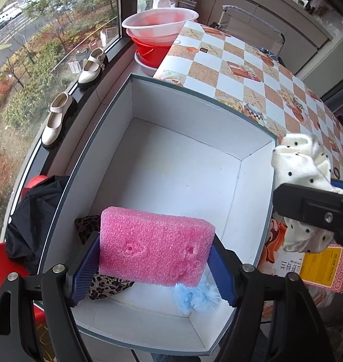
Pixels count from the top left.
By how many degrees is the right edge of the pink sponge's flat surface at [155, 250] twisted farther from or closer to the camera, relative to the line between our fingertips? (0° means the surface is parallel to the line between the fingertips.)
closer by 2°
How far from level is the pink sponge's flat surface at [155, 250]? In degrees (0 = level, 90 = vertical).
15°
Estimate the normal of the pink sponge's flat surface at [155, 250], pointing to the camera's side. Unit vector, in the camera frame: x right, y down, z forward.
(0.09, 0.00, -1.00)
